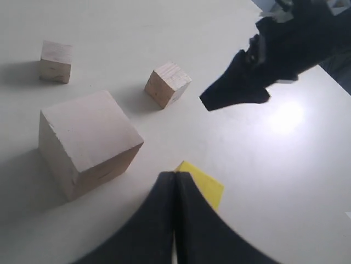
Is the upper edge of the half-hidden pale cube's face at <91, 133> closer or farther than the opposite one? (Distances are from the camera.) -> Farther.
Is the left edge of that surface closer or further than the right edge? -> Closer.
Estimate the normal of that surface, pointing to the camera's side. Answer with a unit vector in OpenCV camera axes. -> (0.40, -0.54, -0.74)
